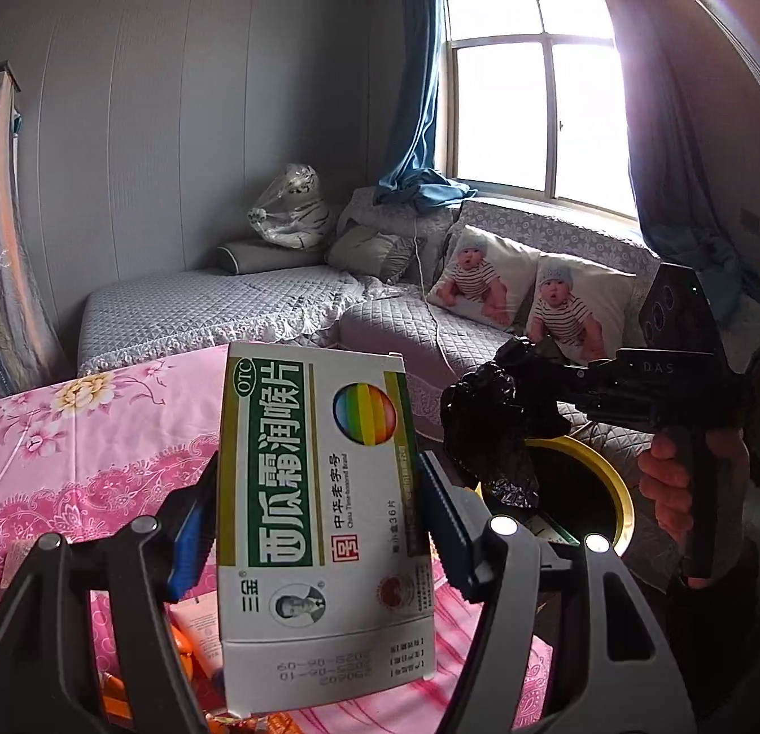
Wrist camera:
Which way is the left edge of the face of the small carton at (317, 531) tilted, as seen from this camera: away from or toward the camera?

toward the camera

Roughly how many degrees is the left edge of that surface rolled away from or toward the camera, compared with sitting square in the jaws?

16 degrees toward the camera

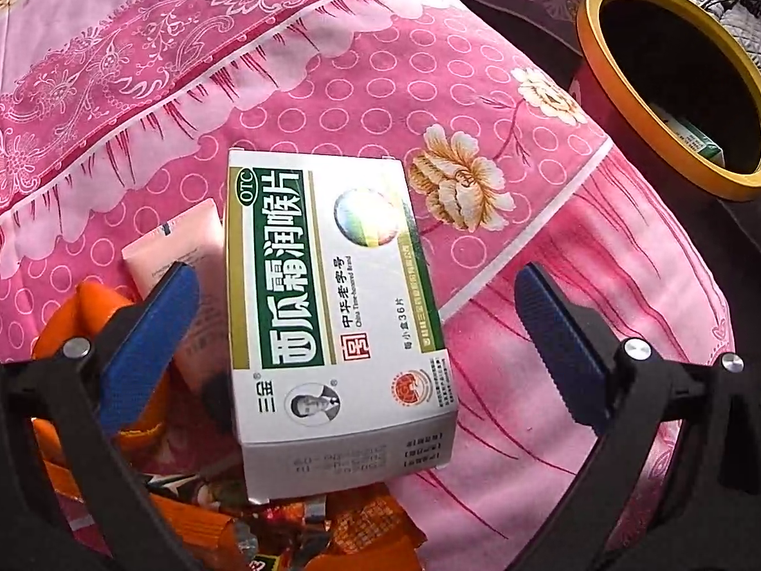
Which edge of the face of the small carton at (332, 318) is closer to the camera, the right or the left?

the left edge

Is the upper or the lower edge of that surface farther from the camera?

the upper edge

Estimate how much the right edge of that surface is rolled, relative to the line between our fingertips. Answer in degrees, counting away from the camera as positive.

16

